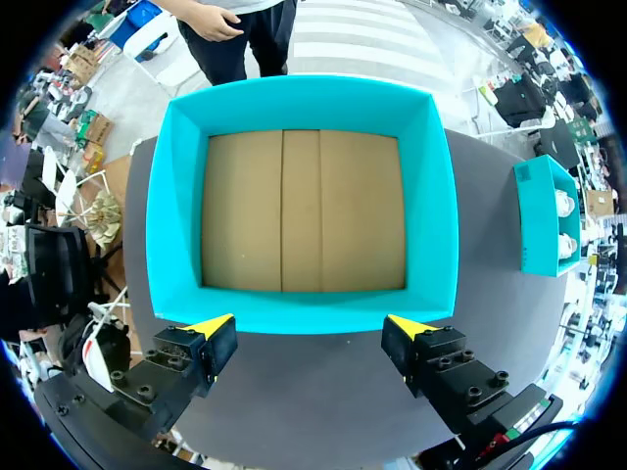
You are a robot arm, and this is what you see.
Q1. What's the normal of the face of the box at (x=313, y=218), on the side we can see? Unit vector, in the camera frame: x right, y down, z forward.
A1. x=0.03, y=-0.02, z=-1.00

